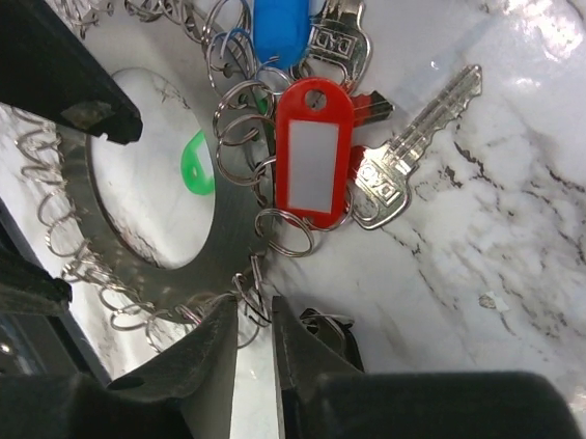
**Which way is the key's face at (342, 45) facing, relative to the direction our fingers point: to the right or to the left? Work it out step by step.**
Normal (right, down, forward): [-0.44, 0.20, -0.87]
Fingers: [-0.04, -0.71, 0.70]
Result: Left.

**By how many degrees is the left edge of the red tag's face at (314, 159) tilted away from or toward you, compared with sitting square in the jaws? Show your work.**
Normal (right, down, forward): [-0.21, 0.55, -0.81]
Line between the fingertips: [1.00, -0.01, 0.05]
Result: 15 degrees away.

